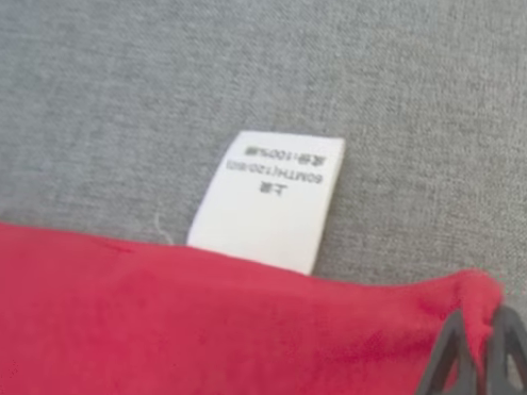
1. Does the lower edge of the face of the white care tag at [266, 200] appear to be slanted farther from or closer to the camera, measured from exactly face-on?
closer
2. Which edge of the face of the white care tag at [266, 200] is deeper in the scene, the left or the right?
left
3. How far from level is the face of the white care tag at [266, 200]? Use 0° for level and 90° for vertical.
6°
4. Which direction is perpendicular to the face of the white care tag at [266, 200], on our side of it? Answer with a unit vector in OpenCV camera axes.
(-0.29, -0.43, -0.86)
